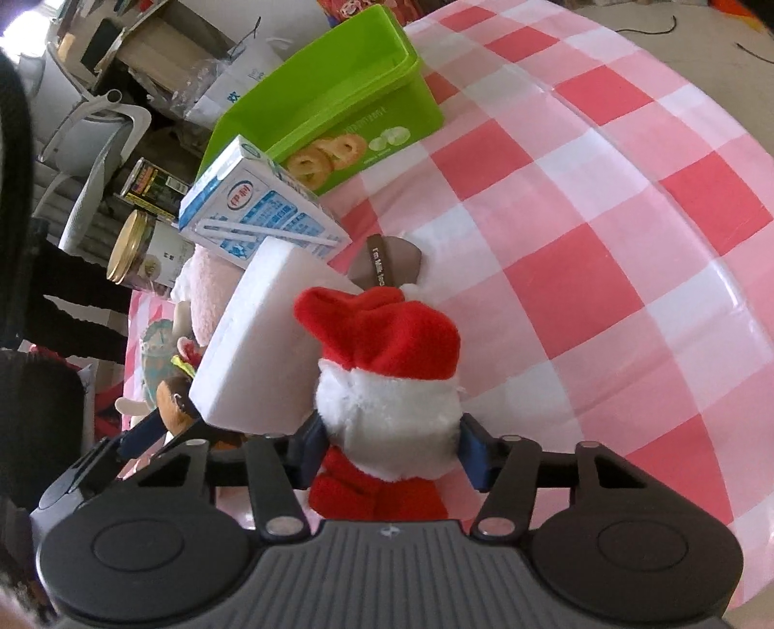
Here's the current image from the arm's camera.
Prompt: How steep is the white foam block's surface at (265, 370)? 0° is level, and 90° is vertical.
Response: 71 degrees

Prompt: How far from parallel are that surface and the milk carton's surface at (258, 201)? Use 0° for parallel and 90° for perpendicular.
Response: 36 degrees

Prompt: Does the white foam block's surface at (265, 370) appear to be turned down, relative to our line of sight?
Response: yes

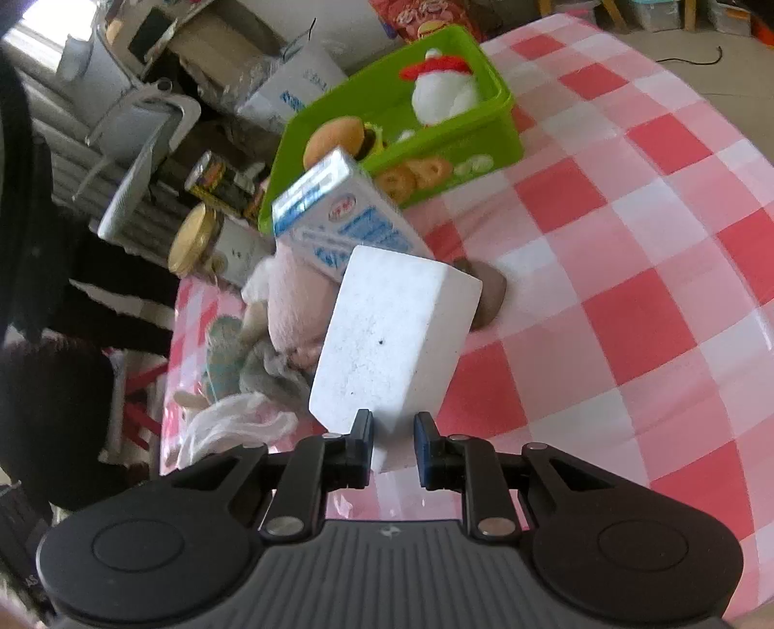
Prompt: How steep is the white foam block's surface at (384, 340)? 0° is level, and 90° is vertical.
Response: 12 degrees

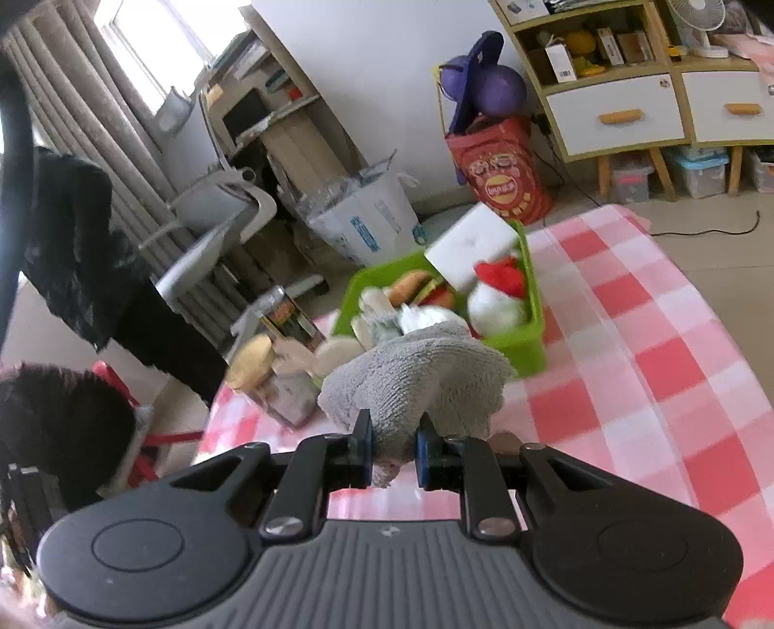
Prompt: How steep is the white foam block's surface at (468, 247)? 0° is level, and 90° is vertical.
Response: 30 degrees

